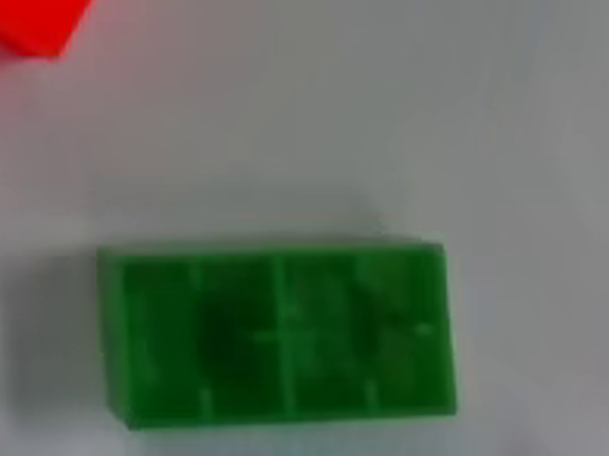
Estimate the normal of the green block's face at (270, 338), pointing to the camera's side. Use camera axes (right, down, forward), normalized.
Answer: [0.20, -0.01, -0.98]
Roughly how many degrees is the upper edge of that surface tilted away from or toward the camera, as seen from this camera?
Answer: 3 degrees toward
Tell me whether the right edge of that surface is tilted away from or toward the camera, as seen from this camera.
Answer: away
